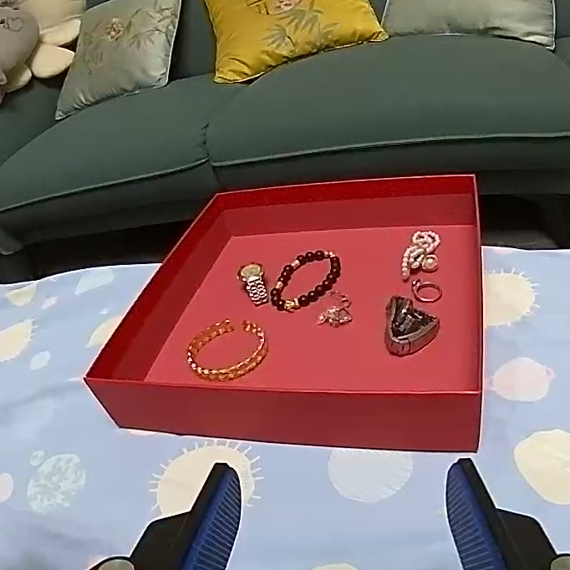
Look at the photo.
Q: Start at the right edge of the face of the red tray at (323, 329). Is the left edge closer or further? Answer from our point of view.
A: further
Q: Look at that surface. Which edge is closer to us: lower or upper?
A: the lower edge
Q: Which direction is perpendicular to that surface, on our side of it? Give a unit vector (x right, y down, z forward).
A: x=-0.24, y=-0.78, z=-0.57
